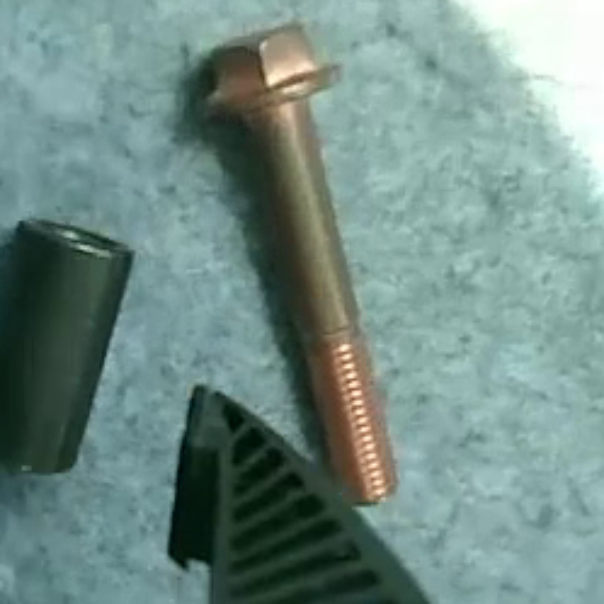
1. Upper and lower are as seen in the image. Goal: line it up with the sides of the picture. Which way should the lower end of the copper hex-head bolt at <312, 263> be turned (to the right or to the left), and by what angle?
Turn it 14° left.
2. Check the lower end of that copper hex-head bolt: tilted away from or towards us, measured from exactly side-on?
Away.
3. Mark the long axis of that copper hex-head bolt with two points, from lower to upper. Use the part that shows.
<371, 504> and <256, 32>
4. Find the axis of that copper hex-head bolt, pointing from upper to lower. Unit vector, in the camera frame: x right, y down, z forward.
[0.21, 0.92, 0.34]
